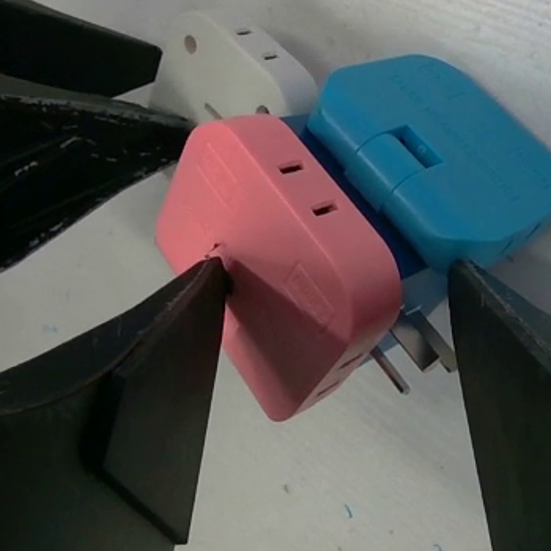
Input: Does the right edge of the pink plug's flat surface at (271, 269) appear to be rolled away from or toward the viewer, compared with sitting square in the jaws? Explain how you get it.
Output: Normal (right, down, forward): (-0.73, 0.26, -0.63)
Line between the fingertips: (0.99, 0.01, -0.11)
Result: Toward the viewer
